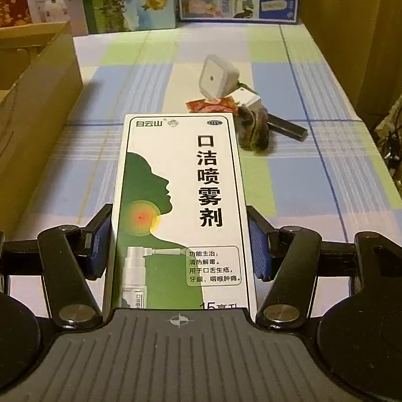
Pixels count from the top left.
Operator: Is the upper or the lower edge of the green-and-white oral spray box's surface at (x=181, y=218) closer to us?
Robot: Lower.
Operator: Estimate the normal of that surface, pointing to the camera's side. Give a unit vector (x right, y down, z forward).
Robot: [0.03, -0.54, -0.84]
